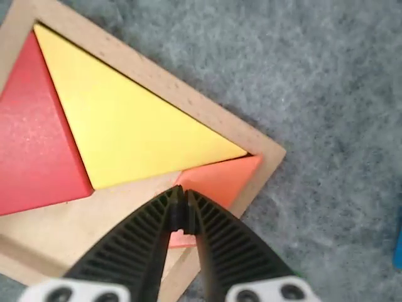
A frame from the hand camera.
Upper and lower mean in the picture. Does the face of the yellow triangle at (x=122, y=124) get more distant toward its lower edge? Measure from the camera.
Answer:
Yes.
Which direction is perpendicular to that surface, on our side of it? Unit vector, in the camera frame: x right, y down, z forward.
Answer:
x=0.01, y=0.27, z=-0.96
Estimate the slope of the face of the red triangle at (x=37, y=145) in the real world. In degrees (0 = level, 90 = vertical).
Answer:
1°.
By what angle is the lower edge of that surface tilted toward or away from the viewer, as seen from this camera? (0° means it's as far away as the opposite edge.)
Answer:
Away by 16°.
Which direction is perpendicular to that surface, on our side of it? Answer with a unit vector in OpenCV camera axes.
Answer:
x=0.00, y=0.26, z=-0.97
